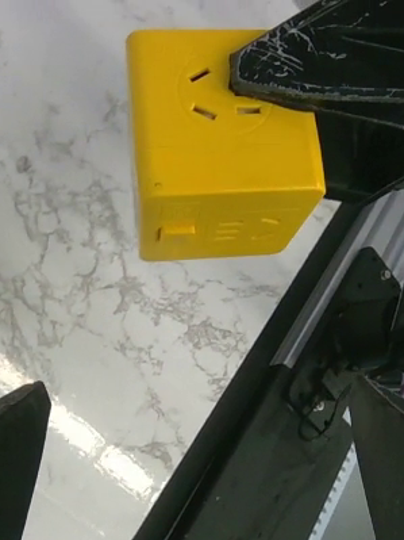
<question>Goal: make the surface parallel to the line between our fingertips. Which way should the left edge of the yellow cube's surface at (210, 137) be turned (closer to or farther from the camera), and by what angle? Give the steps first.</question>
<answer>Normal (right, down, forward): x=0.12, y=-0.26, z=-0.96
Line between the fingertips: x=1.00, y=-0.01, z=0.00
Result: turn it farther from the camera by 7 degrees</answer>
